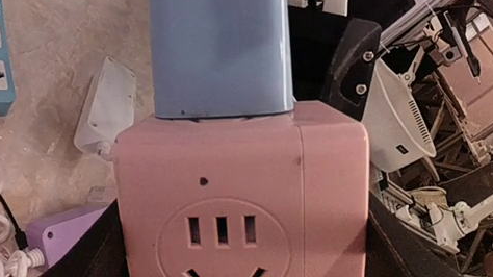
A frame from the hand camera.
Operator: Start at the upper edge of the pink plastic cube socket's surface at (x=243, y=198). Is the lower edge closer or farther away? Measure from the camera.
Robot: Farther away
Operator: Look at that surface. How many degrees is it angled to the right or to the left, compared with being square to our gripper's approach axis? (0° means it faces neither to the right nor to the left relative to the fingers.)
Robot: 1° right
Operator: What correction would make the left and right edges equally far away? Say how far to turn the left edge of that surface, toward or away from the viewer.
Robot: Turn it 1° away from the viewer
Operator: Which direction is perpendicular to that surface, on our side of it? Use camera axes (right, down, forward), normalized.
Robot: [0.03, 0.16, -0.99]
